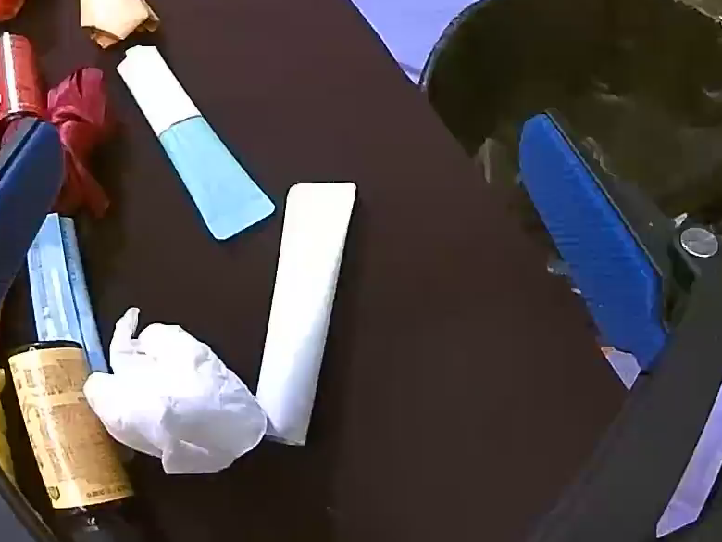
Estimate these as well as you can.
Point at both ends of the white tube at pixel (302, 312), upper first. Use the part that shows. (326, 179) and (275, 442)
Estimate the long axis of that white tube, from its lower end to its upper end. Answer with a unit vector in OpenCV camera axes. (0.09, -0.87, 0.48)
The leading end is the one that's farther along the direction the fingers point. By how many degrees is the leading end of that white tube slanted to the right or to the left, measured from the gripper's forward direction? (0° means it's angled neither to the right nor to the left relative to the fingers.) 11 degrees right
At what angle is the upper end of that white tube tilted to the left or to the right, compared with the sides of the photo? 11 degrees right
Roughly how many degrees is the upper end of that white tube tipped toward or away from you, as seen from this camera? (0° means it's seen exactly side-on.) 25 degrees away
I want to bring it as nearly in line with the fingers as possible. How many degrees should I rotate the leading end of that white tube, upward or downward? turn it 16 degrees down
